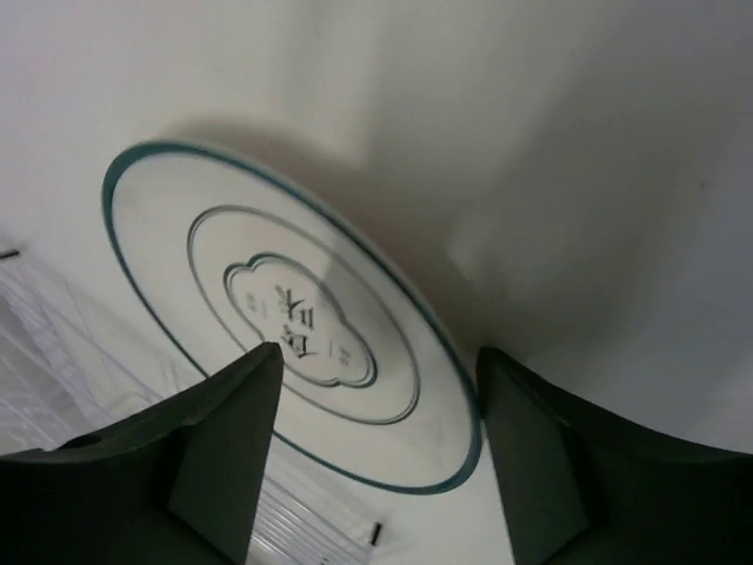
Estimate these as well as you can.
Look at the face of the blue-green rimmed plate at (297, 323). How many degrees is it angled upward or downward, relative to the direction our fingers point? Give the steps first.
Normal (right, down, forward): x=-0.52, y=0.60, z=-0.62
Fingers: x=0.00, y=-0.75, z=0.67
Result: Up by 5°
